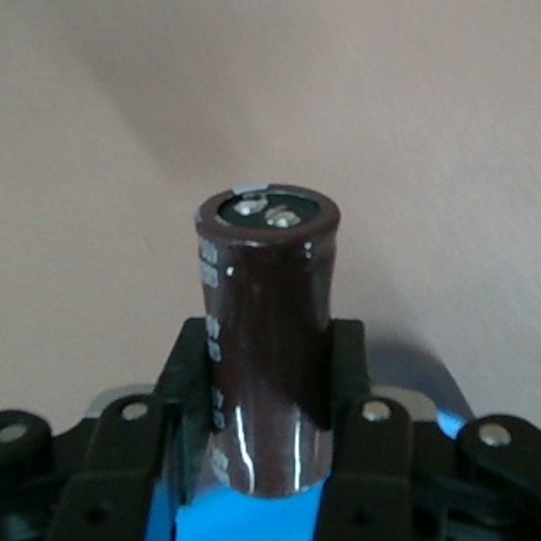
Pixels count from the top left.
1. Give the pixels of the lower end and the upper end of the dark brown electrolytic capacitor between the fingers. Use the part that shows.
(x=266, y=497) and (x=273, y=186)
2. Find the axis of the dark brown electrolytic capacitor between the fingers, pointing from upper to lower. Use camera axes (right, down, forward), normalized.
x=-0.02, y=0.89, z=0.45
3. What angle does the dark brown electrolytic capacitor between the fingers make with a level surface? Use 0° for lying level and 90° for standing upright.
4 degrees.
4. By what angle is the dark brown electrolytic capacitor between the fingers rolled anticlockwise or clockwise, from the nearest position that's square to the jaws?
3 degrees clockwise.
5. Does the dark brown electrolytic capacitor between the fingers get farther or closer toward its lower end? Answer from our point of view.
Farther.
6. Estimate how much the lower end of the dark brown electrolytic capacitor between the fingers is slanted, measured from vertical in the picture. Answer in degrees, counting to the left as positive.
1
